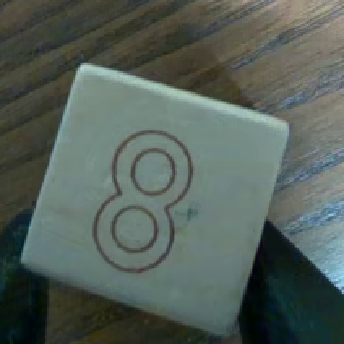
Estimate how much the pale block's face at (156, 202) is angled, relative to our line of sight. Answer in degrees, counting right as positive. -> -2
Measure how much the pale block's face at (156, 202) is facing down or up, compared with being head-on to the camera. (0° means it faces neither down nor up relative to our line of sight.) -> down by 8 deg
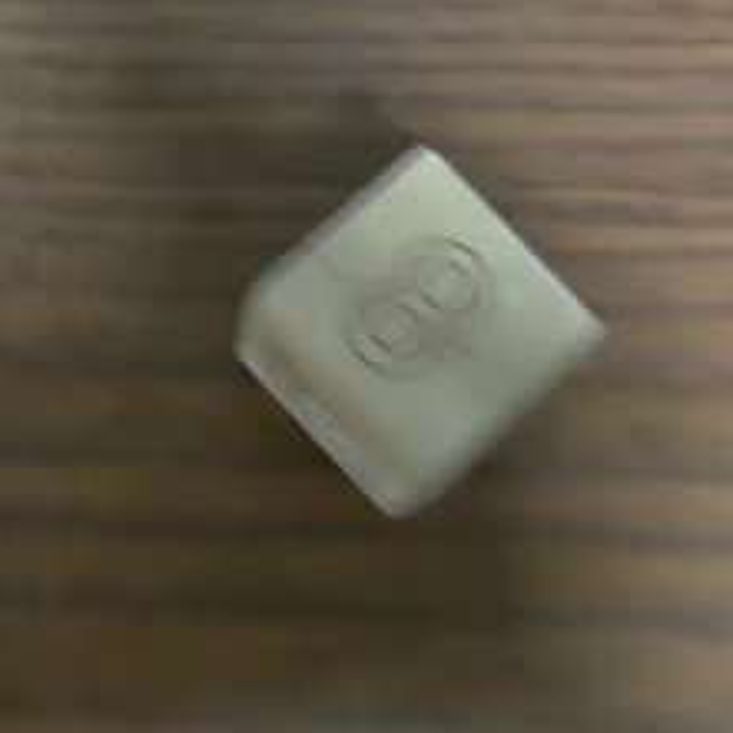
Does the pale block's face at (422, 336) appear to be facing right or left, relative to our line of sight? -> right
